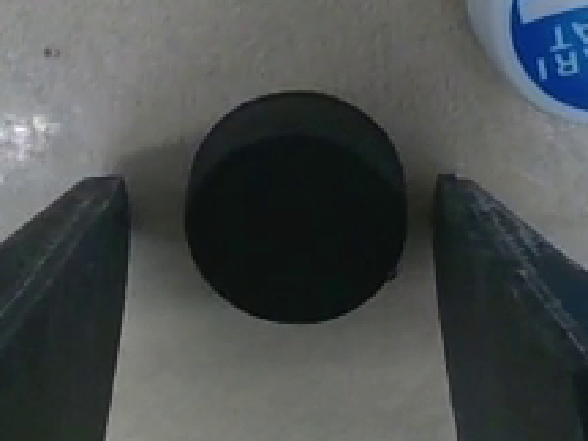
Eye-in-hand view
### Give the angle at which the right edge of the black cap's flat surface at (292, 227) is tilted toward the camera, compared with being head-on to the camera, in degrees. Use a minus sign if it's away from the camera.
3

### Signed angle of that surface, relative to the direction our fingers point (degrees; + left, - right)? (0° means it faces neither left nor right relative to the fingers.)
4

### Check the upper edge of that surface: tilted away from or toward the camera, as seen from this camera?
Toward

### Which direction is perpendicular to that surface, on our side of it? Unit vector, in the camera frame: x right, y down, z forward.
[-0.05, 0.44, -0.90]

